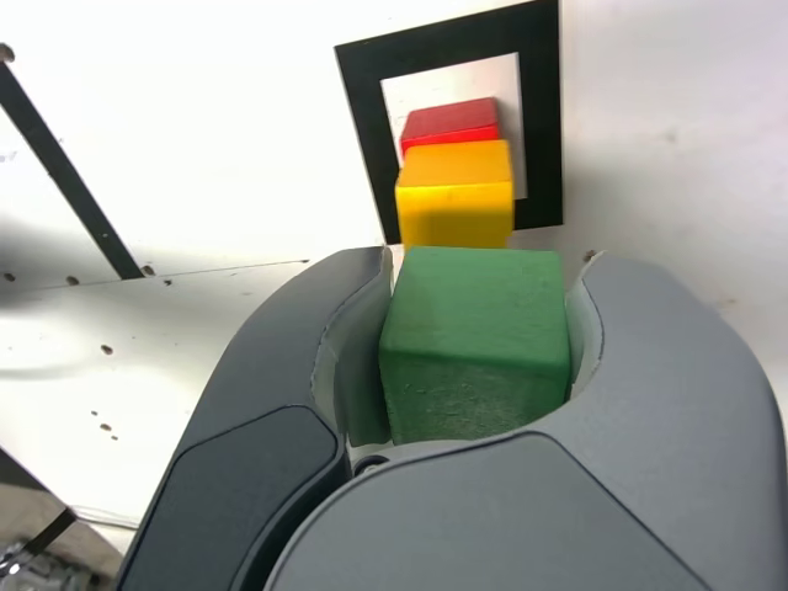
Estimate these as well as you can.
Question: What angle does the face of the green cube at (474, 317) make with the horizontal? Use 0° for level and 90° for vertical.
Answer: 84 degrees

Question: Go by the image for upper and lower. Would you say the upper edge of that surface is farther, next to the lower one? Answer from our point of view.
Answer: yes

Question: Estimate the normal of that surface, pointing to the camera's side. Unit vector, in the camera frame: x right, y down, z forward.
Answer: (-0.13, -0.73, -0.67)

